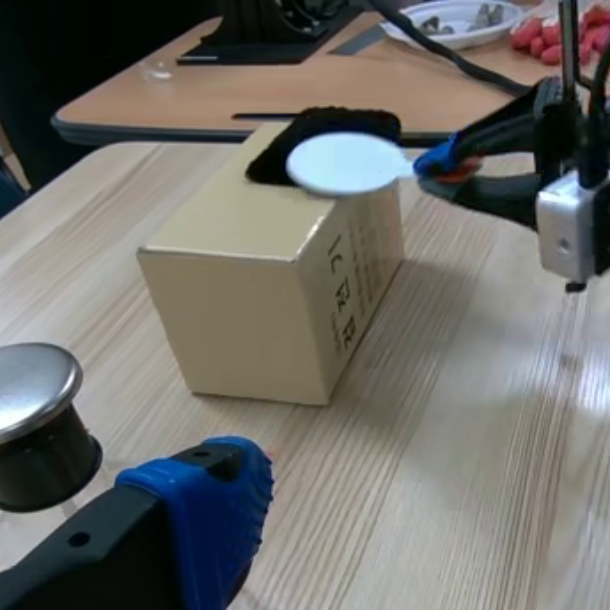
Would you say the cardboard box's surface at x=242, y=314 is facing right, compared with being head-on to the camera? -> no
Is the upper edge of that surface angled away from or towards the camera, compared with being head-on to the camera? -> towards
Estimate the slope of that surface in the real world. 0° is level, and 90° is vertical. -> 88 deg
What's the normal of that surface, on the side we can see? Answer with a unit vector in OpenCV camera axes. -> x=-0.36, y=0.55, z=-0.76
